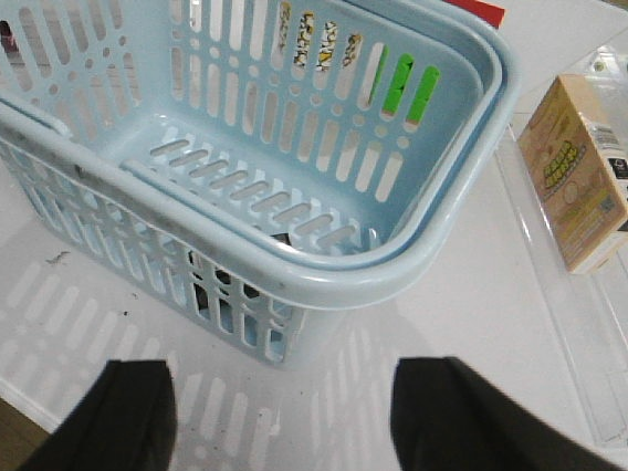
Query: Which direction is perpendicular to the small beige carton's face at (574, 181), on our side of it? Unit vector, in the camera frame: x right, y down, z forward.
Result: x=-0.99, y=-0.03, z=-0.17
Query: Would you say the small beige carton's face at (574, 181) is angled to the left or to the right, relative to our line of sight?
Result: Left
